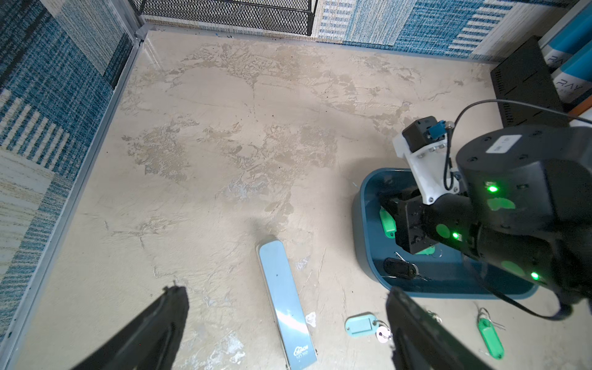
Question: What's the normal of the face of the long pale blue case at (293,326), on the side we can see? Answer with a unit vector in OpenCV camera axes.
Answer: [0.31, -0.26, -0.92]

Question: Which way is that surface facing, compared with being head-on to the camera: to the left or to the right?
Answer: Right

